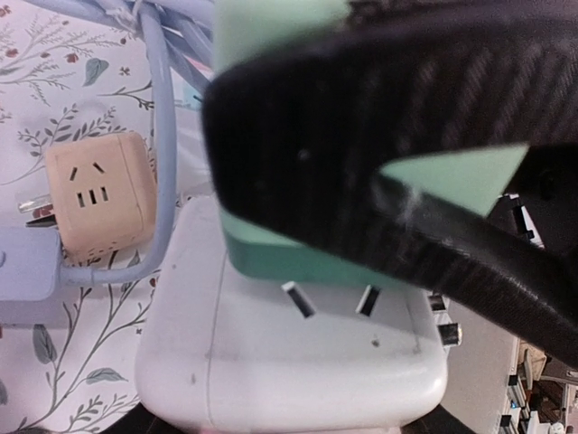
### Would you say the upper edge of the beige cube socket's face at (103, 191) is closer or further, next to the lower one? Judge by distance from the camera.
Further.

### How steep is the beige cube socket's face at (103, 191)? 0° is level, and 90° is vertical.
5°.

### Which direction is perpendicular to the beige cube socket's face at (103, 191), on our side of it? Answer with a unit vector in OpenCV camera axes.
(0.61, -0.20, -0.77)

